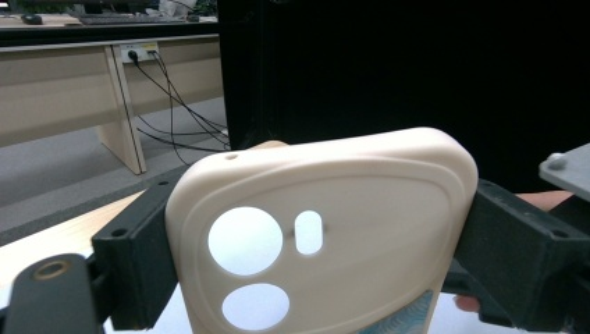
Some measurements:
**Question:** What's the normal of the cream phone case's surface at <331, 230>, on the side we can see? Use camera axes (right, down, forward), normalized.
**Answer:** (0.13, 0.37, -0.92)

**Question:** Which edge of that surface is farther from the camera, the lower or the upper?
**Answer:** lower

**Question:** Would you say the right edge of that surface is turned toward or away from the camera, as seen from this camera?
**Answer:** away

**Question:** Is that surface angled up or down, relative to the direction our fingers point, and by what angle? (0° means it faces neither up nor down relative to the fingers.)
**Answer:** 4 degrees down

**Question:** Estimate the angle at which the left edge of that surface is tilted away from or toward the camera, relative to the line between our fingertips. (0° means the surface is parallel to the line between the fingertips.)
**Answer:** 7 degrees toward

